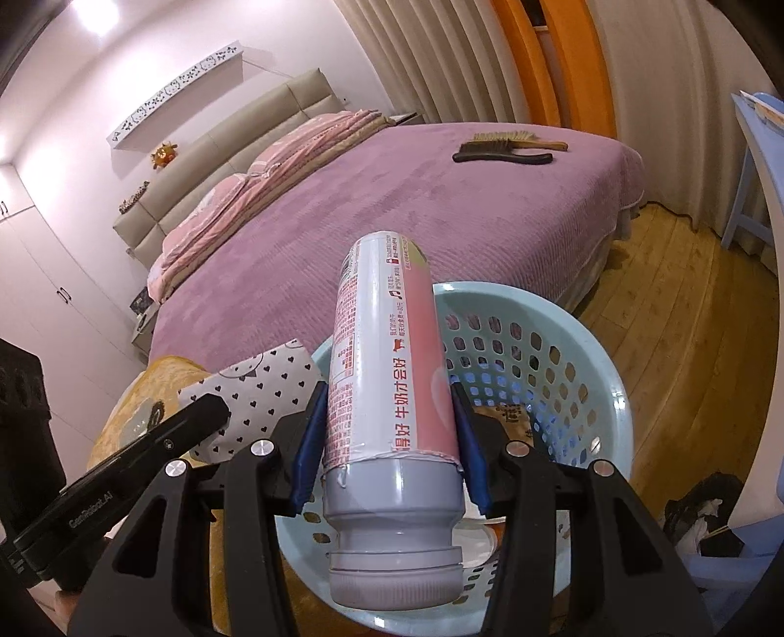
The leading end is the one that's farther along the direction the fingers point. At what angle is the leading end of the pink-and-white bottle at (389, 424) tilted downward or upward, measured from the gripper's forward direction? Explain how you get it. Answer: Ends: upper (381, 231); lower (400, 611)
Axis, lower to upper (right, down, forward): [-0.05, -0.76, 0.65]
Fingers: [0.00, -0.25, 0.97]
Result: upward by 35°
